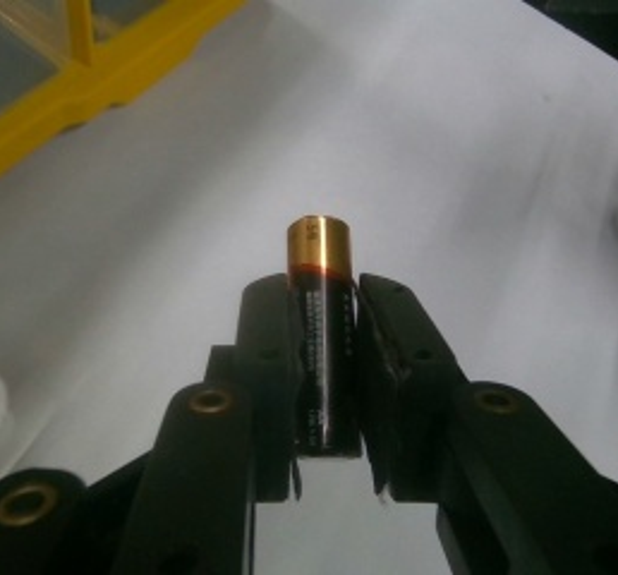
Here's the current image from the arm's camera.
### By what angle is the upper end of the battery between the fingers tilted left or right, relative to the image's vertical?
left by 2 degrees

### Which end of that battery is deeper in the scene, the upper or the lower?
upper

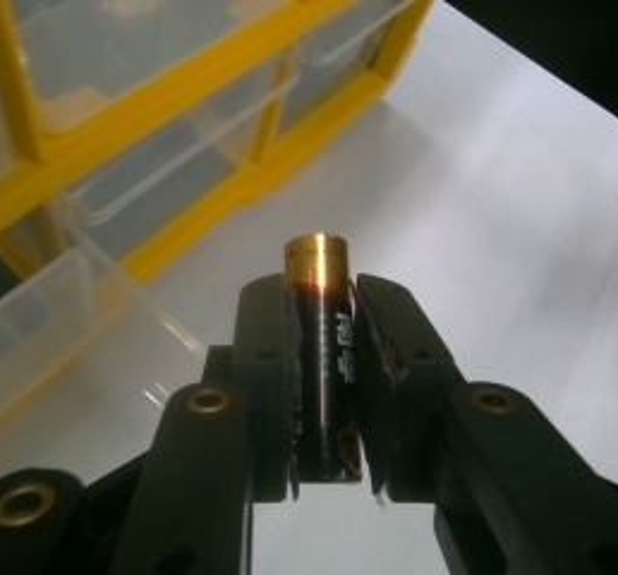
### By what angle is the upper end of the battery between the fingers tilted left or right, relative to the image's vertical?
left by 3 degrees

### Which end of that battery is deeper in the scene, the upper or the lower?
upper

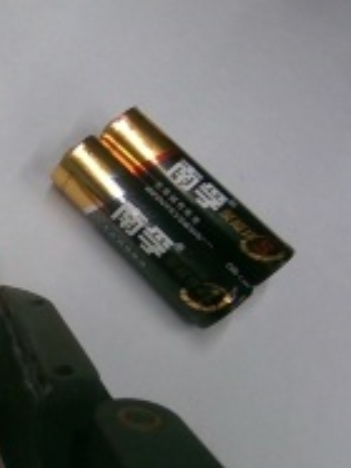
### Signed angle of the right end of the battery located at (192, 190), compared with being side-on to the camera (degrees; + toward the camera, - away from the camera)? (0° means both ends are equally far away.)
3

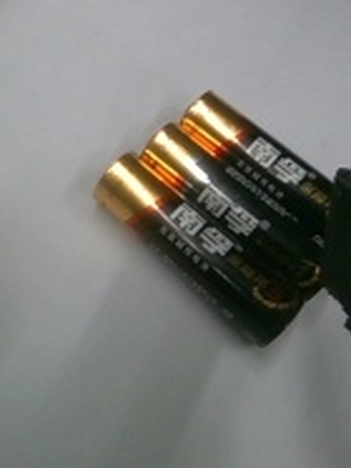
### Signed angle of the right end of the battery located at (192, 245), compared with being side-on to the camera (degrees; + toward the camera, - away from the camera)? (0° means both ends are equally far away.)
6

